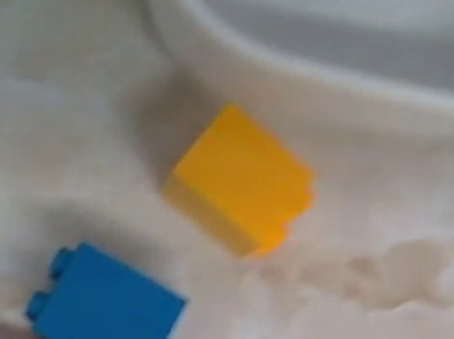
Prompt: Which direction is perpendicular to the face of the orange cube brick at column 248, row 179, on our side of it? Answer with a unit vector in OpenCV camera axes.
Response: x=0.21, y=-0.25, z=-0.95

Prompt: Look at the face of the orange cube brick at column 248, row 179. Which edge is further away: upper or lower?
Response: upper

